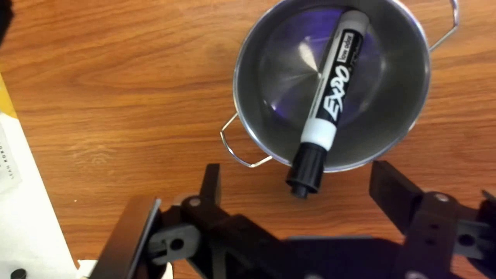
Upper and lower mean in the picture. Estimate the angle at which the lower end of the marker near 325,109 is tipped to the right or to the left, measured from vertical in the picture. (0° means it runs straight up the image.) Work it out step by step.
Ends: lower 297,197; upper 357,10
Result: to the left by 18°
